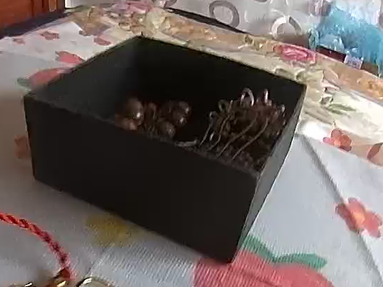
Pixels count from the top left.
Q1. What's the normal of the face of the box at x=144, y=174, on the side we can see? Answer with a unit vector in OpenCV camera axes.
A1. (-0.39, 0.43, -0.81)

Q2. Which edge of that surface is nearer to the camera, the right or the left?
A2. right

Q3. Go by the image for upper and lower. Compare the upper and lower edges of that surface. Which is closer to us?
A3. upper

